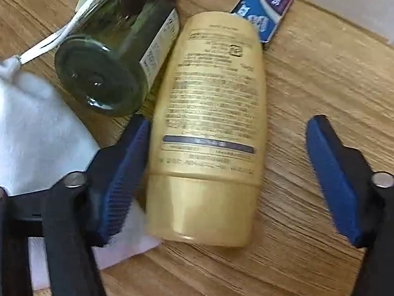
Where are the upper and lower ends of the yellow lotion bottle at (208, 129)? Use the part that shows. (220, 11) and (197, 245)
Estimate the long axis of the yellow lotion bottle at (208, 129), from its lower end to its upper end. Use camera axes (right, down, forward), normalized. [0.11, -0.96, 0.24]
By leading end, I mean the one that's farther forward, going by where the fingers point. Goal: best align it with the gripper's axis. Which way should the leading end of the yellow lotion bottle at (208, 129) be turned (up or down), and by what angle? Turn it 41 degrees down
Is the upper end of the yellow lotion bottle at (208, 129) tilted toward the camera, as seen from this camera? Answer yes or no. No
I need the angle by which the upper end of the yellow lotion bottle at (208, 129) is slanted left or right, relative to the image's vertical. 6 degrees right
